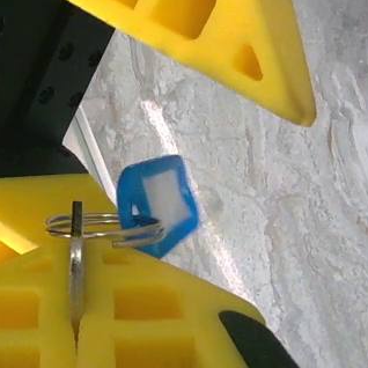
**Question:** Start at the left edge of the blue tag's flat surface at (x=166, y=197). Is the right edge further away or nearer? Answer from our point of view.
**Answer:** Further away

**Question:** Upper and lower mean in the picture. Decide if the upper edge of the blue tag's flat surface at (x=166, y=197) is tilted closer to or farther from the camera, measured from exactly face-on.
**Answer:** Farther

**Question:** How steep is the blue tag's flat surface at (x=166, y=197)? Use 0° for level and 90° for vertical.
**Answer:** 75°

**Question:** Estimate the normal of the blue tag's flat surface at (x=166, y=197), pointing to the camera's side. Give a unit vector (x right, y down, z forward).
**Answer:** [0.76, -0.23, -0.60]

